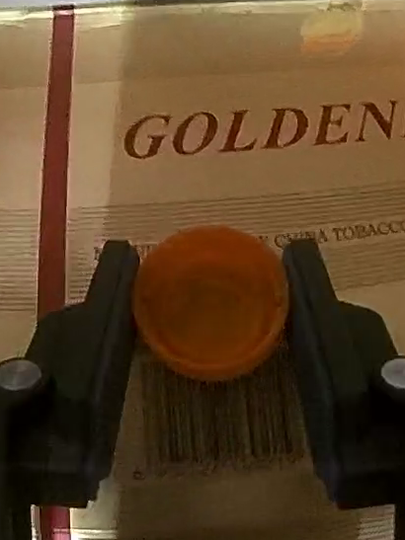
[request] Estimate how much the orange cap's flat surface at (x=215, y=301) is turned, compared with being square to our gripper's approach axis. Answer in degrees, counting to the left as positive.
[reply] 4
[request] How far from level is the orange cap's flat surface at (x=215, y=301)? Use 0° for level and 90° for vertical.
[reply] 11 deg
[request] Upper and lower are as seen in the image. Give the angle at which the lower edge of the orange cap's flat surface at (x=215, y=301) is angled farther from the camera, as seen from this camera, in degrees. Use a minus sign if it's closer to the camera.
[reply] -4
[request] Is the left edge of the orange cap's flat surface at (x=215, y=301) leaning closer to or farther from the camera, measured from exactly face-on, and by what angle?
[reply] Farther from the camera by 2 deg
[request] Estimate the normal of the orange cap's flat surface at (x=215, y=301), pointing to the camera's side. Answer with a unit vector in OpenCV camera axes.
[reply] [-0.06, -0.13, -0.99]
